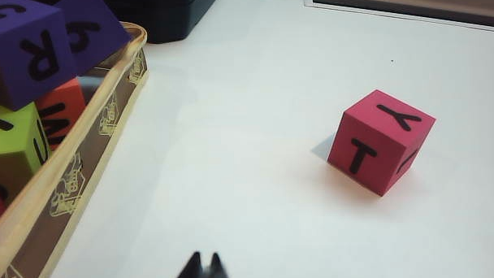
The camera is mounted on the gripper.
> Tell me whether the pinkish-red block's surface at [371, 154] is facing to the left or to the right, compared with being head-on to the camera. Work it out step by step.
Normal (right, down, forward): x=-0.69, y=0.39, z=-0.61
Result: Left.
